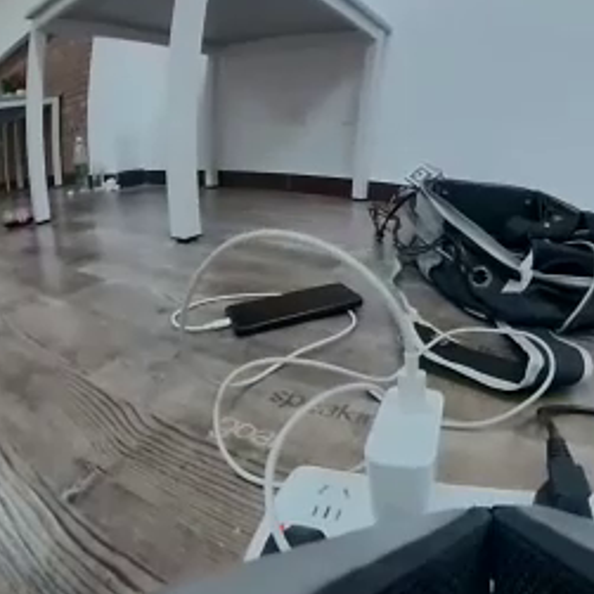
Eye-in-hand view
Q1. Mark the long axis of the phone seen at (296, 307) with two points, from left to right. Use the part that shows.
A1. (227, 321) and (362, 295)

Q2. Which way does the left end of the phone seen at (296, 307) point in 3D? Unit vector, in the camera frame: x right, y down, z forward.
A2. (-0.96, 0.18, -0.21)

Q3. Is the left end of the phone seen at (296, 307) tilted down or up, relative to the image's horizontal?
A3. Down.

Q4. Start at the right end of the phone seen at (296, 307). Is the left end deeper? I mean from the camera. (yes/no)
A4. No.

